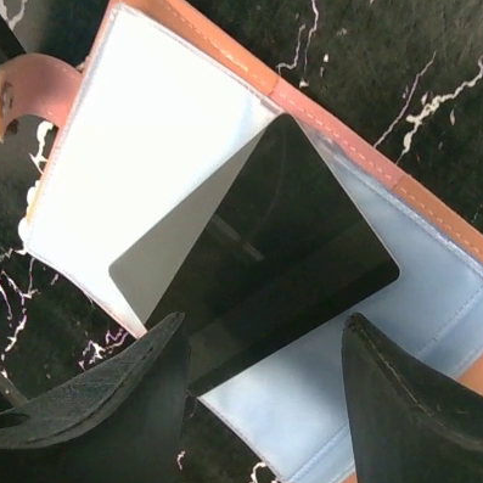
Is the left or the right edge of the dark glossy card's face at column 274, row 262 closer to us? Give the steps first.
Normal (right, down, forward): (-0.43, 0.23, -0.87)
Result: right
